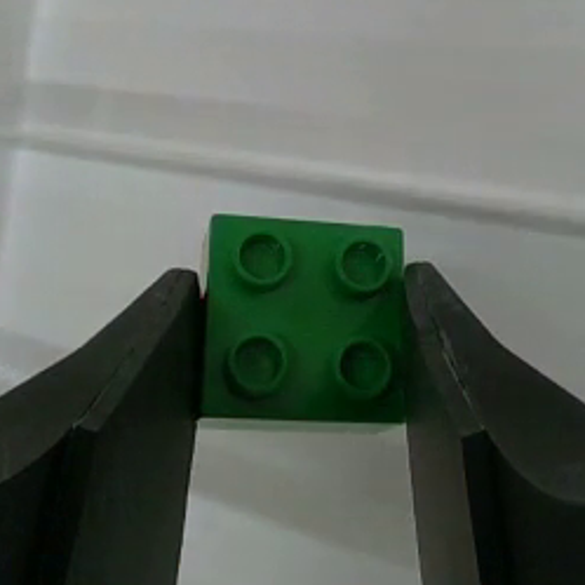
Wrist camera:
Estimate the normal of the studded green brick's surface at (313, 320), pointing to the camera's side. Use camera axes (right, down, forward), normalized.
(0.10, -0.23, -0.97)
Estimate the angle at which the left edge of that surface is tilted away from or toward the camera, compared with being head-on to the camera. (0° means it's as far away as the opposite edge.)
7 degrees toward
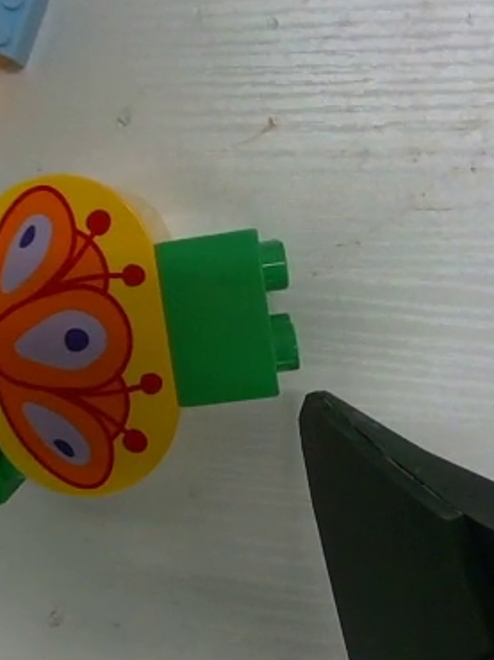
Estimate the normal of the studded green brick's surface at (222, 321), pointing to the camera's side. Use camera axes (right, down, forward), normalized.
(0.00, 0.14, -0.99)
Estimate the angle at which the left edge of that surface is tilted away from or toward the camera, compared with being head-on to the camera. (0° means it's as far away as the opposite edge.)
2 degrees away
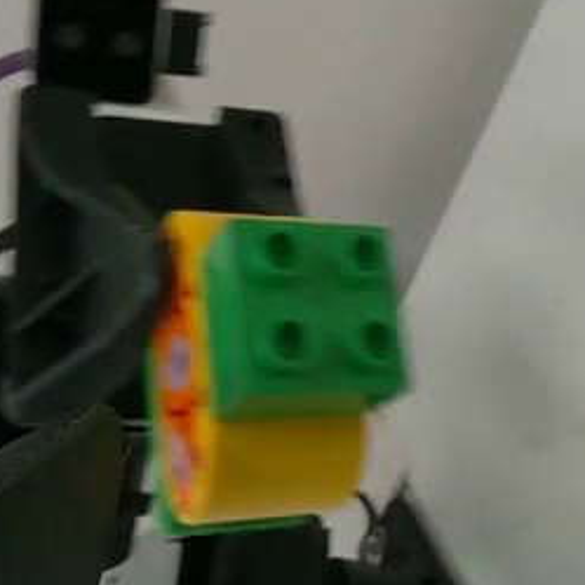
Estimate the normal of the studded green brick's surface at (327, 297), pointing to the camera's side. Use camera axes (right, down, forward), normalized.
(0.29, -0.16, -0.94)
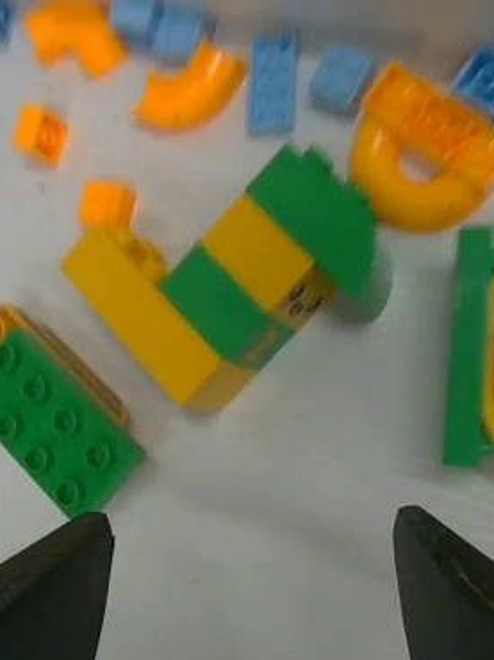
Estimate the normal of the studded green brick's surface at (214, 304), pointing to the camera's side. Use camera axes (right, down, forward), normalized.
(-0.35, -0.16, -0.92)
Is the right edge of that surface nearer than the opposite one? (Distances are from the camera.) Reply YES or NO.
YES
